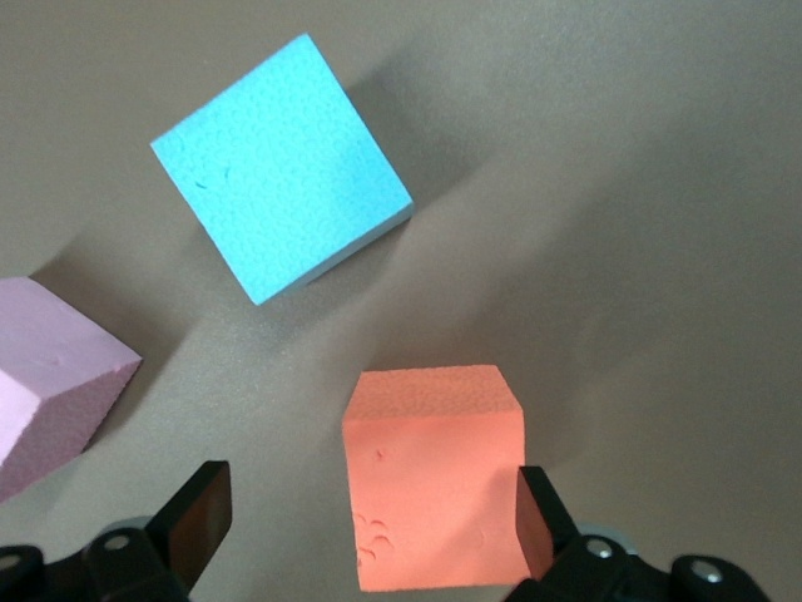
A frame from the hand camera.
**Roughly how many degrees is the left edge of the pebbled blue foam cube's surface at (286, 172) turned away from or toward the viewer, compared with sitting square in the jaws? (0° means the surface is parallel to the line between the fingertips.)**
Away by 2 deg.

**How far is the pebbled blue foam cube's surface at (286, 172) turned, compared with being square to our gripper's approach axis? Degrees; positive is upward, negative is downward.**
-2

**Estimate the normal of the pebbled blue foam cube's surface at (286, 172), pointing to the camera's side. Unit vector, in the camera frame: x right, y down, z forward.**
x=-0.05, y=0.11, z=-0.99

